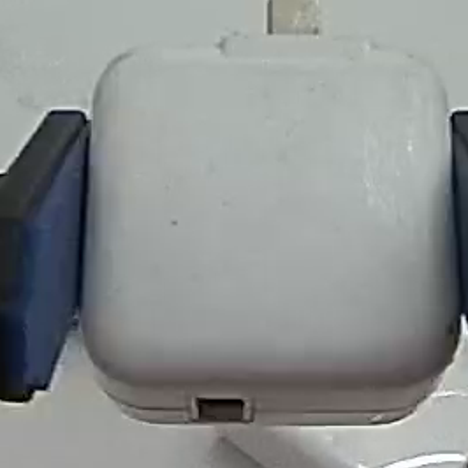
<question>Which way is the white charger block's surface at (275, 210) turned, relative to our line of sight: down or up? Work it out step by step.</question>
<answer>Normal (right, down, forward): [-0.03, -0.32, -0.95]
Result: Up.</answer>
